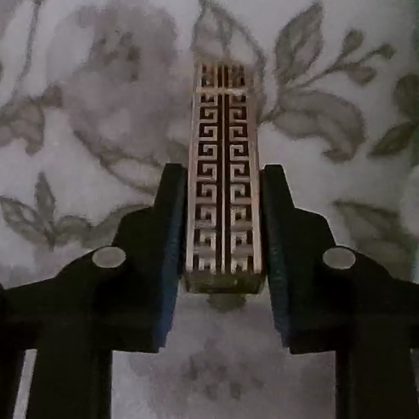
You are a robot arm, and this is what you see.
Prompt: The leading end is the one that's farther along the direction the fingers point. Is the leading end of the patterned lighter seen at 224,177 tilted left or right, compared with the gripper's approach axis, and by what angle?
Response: 0°

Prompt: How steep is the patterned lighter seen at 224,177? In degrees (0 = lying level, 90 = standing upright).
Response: 32°

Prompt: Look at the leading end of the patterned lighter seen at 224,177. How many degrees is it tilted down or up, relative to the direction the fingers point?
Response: 21° up

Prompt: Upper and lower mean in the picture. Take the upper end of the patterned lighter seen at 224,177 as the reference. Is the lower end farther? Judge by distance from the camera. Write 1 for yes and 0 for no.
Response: 0

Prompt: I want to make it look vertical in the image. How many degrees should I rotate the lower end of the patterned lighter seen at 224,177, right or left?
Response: 0°

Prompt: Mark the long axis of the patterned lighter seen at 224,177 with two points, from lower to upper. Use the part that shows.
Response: 224,295 and 223,59

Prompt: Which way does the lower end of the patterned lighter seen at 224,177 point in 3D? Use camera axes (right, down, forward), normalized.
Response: (-0.02, 0.82, -0.57)

